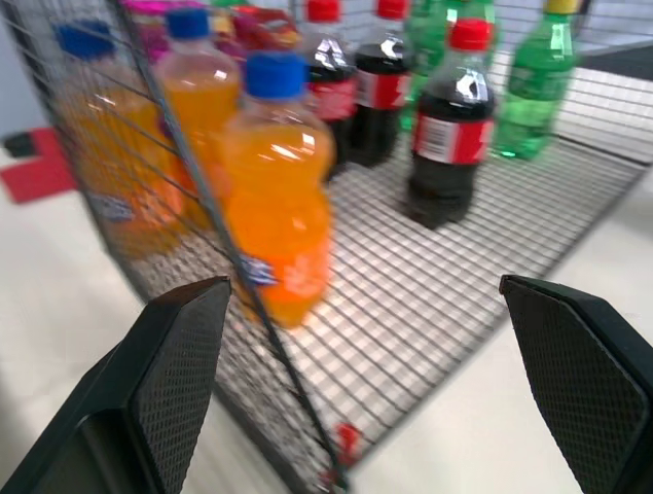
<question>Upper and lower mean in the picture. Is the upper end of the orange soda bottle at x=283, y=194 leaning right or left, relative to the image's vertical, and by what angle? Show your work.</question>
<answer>Ends: upper x=267, y=51; lower x=298, y=326
Result: 6 degrees left.</answer>
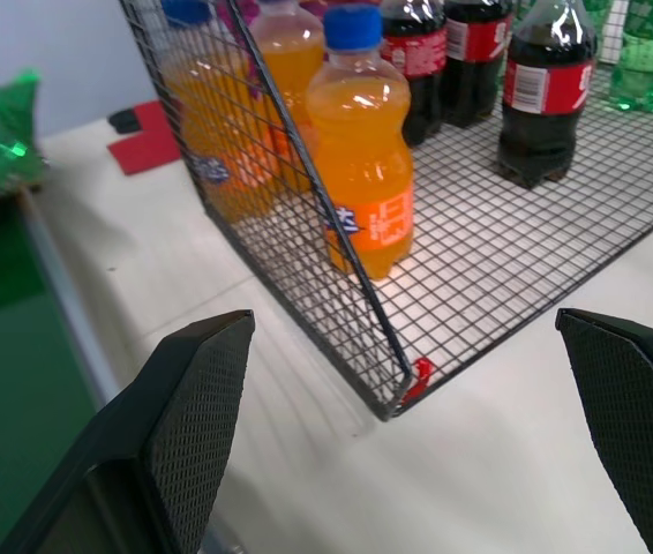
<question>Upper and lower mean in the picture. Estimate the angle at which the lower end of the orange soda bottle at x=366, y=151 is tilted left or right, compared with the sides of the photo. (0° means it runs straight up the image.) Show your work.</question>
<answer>Ends: lower x=384, y=278; upper x=345, y=4
Result: 8 degrees right.</answer>
